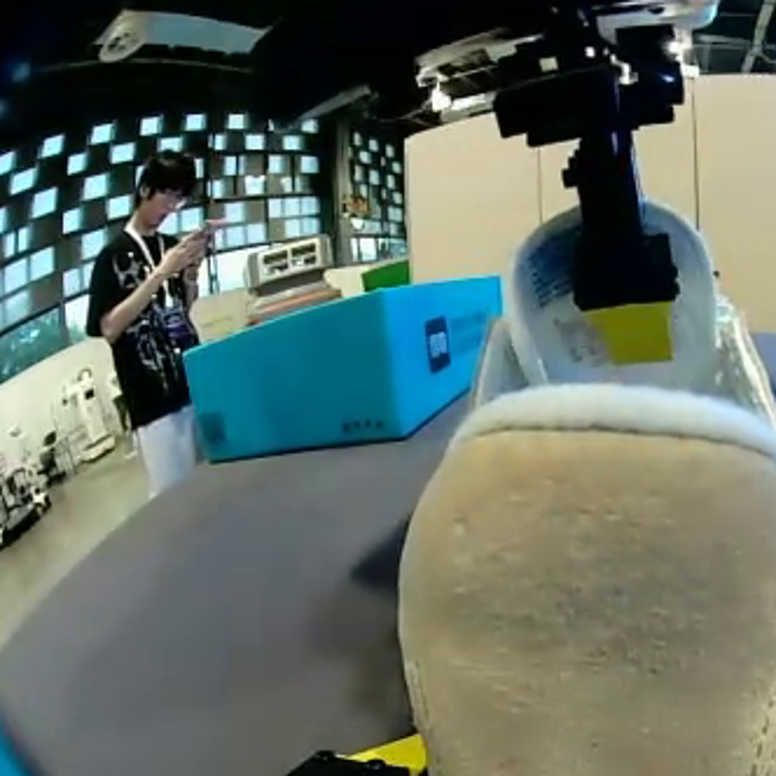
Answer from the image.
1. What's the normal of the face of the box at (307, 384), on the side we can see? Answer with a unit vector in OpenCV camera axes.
[-0.45, 0.28, -0.85]
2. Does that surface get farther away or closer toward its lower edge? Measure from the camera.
farther away
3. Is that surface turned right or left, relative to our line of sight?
left
